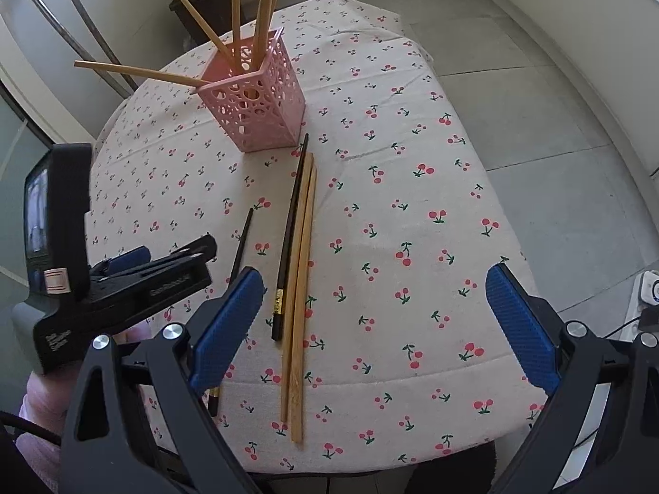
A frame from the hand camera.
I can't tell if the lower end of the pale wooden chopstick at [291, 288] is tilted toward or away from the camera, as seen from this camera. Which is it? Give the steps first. Ends: lower [284, 421]; upper [309, 153]
Axis, upper to lower (right, down, forward): [-0.08, 0.95, -0.29]
Result: toward
